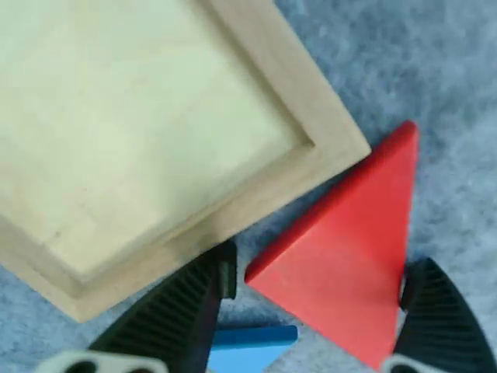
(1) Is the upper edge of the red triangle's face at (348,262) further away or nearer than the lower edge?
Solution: Nearer.
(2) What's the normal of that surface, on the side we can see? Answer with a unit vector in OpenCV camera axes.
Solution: x=-0.10, y=0.47, z=-0.87
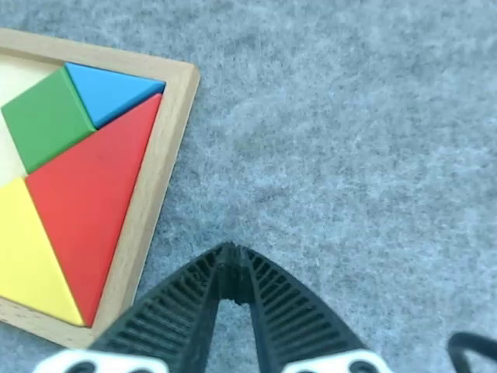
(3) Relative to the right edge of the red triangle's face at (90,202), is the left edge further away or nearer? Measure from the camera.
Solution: Further away.
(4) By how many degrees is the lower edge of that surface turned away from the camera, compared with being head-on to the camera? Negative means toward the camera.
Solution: -7
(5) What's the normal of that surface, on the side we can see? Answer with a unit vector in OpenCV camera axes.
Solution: x=-0.17, y=-0.14, z=-0.98
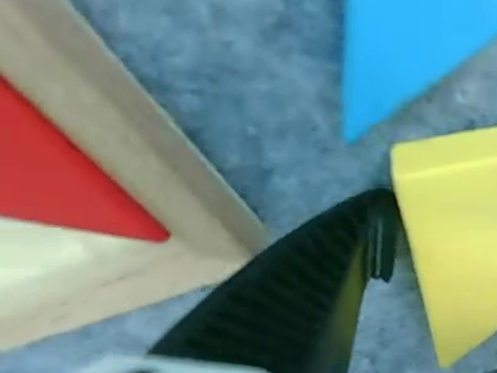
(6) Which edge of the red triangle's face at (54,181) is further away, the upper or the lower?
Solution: Lower.
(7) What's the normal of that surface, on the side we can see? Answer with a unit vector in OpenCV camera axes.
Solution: x=-0.08, y=0.71, z=-0.70
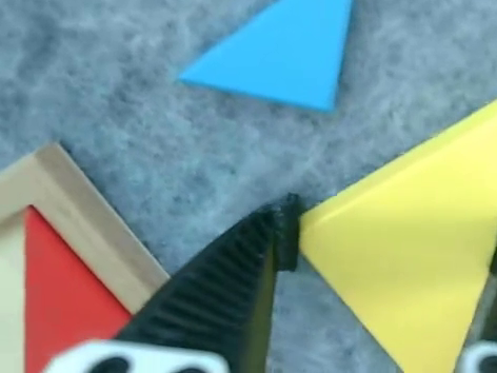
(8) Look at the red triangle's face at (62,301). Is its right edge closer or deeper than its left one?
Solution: Closer.
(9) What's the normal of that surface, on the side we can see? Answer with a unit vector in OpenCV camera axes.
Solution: x=-0.20, y=0.48, z=-0.85
